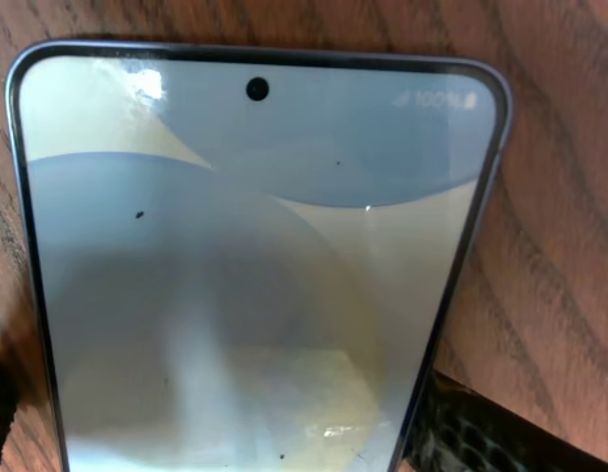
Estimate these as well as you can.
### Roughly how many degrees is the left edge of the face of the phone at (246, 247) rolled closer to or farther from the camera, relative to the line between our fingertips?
Farther by 1°.

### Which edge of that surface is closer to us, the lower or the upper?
Upper.

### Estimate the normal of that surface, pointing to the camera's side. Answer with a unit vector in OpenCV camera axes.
(0.17, 0.37, -0.91)

